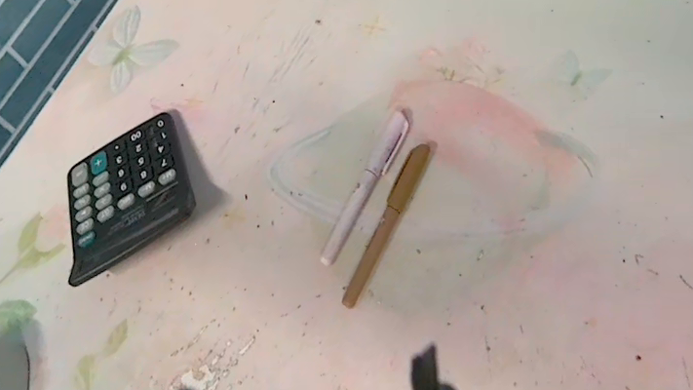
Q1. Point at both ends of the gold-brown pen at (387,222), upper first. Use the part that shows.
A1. (427,141) and (347,307)

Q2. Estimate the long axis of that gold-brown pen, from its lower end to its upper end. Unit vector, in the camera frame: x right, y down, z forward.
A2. x=0.48, y=-0.84, z=0.25

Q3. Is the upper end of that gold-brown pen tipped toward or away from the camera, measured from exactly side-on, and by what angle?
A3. away by 14°

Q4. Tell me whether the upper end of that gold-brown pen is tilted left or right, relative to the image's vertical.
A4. right

